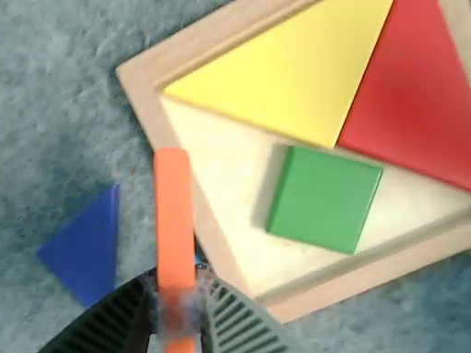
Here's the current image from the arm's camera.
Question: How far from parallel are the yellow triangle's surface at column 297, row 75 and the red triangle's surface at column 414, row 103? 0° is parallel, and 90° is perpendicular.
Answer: 2 deg

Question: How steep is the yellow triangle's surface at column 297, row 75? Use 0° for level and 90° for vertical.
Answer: 1 deg

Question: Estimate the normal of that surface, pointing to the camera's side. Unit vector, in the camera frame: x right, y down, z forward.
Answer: [0.02, 0.07, -1.00]

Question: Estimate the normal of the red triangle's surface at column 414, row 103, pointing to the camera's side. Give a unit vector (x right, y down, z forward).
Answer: [0.06, 0.07, -1.00]

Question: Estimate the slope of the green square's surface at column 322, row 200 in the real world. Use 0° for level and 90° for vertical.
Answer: 1 deg

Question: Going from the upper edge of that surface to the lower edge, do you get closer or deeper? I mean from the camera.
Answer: Deeper

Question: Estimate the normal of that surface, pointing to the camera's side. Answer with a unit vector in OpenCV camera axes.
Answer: [0.04, 0.09, -1.00]

